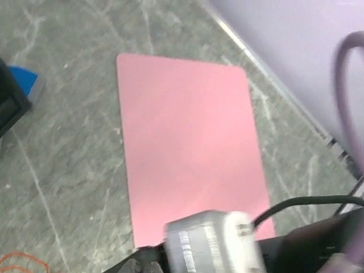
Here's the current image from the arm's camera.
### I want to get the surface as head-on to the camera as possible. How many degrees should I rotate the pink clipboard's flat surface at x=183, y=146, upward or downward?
turn it down by 26°

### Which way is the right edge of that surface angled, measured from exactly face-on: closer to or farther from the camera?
farther

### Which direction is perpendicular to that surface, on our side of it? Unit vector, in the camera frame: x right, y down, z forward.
[0.36, -0.42, -0.83]

